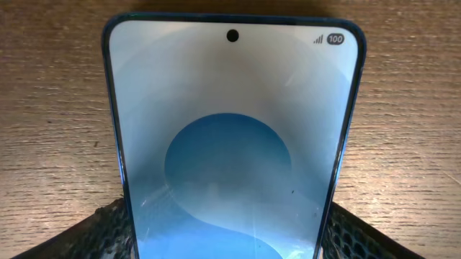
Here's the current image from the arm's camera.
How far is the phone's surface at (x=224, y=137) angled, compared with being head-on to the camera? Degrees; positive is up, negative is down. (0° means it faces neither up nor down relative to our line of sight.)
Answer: -21
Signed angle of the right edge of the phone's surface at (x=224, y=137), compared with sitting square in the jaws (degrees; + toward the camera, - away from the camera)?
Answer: 0
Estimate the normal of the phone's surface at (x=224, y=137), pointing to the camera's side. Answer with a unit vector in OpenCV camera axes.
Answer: (0.00, 0.33, -0.94)
